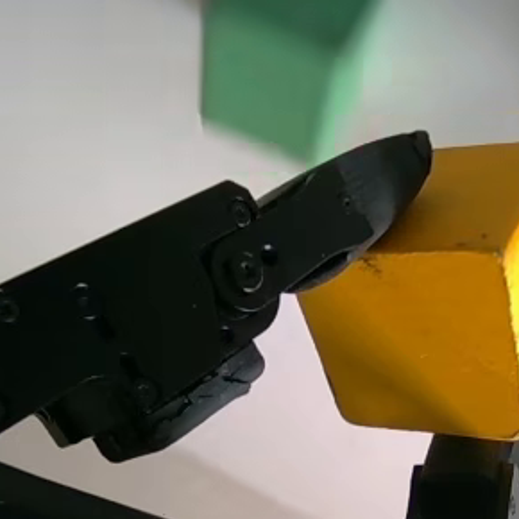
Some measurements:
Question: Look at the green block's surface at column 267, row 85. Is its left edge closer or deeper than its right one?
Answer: deeper

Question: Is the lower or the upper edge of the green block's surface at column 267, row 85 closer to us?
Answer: upper

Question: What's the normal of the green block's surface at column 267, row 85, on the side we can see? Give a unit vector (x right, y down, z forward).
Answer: [-0.40, 0.69, -0.61]

